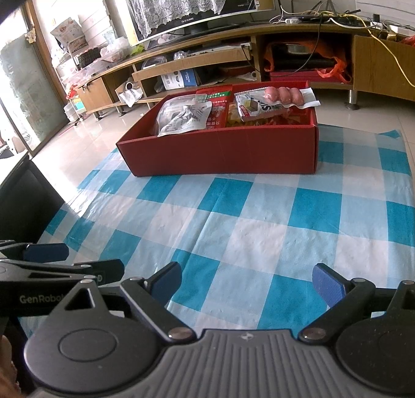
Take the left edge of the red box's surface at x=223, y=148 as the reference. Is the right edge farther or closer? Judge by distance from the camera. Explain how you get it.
Normal (right, down, forward): x=-0.29, y=0.73, z=-0.62
Result: Closer
